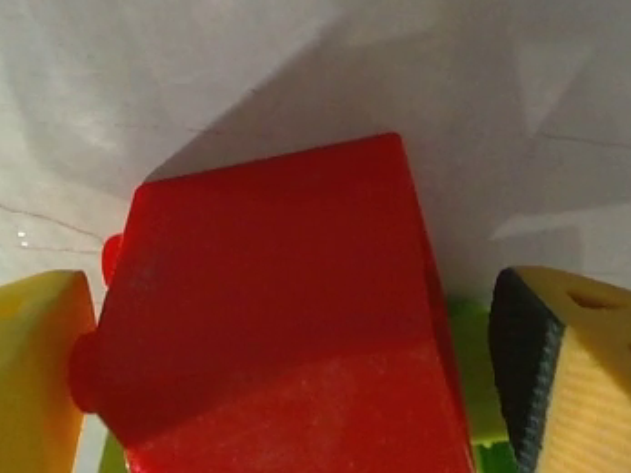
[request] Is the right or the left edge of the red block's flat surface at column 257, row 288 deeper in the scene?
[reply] left
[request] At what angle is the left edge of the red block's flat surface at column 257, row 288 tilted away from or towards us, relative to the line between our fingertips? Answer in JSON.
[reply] {"direction": "away", "degrees": 14}
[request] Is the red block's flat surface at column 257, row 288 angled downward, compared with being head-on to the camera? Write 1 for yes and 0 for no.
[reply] 0
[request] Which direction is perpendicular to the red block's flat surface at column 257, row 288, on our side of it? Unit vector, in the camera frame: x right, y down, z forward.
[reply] [-0.22, -0.67, -0.71]
